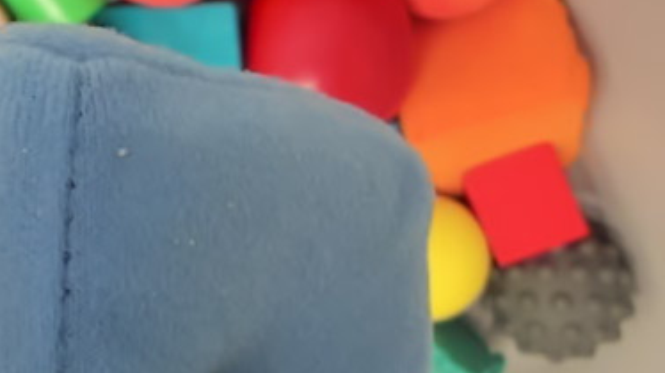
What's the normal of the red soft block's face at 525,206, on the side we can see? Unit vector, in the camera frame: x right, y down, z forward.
[0.02, 0.00, -1.00]

